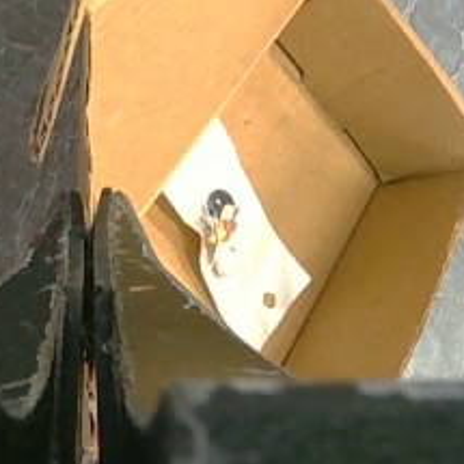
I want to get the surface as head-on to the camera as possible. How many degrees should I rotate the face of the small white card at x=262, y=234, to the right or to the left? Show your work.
Normal (right, down, forward): (0.70, -0.16, -0.70)
Result: turn it 47 deg to the left
